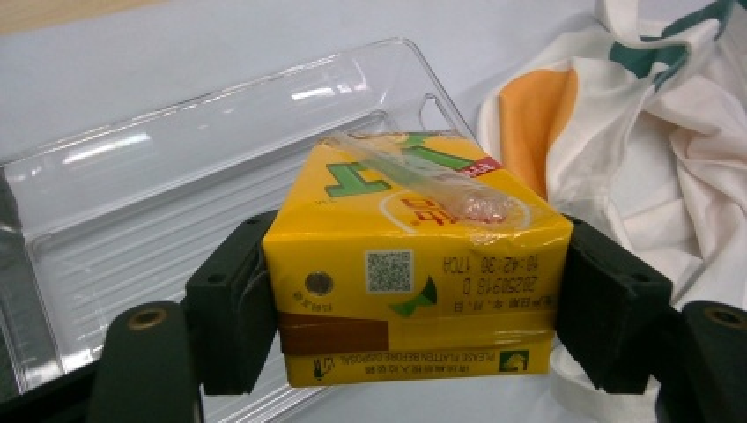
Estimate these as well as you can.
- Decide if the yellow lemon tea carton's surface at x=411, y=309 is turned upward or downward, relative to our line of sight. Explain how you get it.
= Normal (right, down, forward): x=-0.01, y=0.34, z=-0.94
Result: downward
